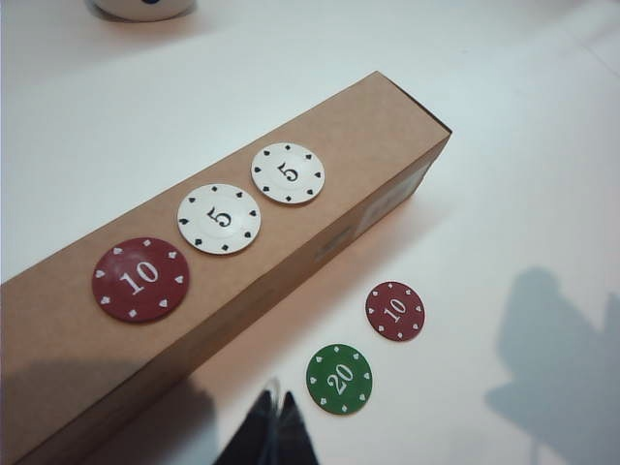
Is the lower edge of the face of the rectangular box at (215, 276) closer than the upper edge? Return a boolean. true
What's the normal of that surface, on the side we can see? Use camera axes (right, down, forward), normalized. x=0.18, y=-0.46, z=-0.87
